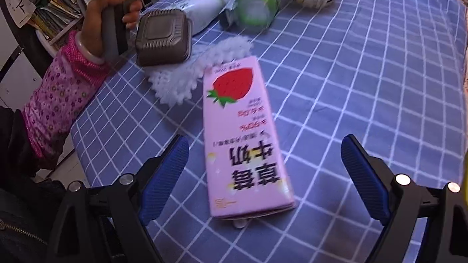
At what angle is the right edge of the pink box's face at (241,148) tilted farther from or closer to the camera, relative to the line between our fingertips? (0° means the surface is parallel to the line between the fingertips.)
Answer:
12° closer
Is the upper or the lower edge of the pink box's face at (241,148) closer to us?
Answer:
Lower
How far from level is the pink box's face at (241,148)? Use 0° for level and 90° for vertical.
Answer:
3°
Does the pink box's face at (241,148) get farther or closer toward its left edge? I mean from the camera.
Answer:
Farther
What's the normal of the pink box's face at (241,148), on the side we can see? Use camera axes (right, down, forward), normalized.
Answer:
(-0.33, -0.43, -0.84)
